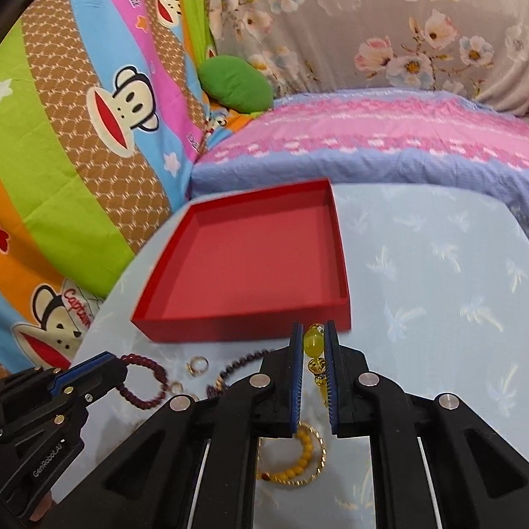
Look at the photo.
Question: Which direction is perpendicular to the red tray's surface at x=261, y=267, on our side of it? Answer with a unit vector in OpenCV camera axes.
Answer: (-0.27, -0.70, -0.66)

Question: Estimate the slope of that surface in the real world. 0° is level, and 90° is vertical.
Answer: 0°

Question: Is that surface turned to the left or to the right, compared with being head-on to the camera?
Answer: To the left

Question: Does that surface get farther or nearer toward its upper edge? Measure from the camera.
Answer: Farther

